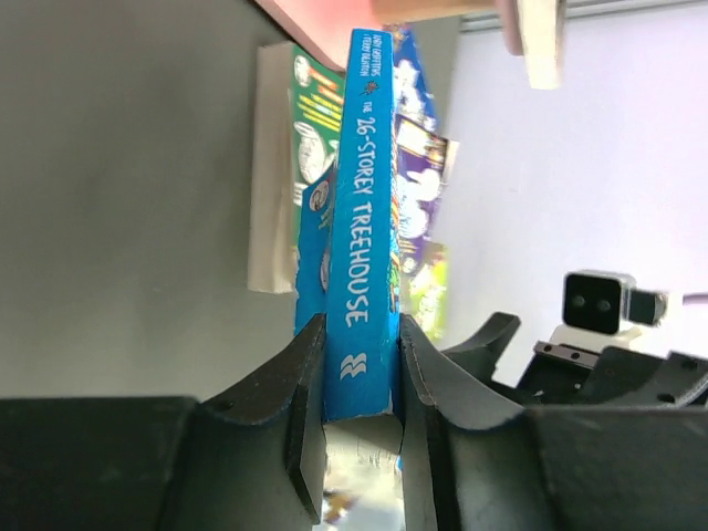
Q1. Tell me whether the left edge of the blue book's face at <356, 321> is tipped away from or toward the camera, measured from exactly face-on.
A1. away

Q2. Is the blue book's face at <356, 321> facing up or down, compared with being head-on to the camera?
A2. up

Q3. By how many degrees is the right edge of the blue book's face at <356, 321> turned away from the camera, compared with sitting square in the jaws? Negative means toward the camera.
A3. -12

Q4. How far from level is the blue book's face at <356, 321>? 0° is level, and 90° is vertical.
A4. 84°

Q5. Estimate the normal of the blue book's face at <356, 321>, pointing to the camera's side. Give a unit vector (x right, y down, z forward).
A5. x=-0.24, y=-0.50, z=-0.83

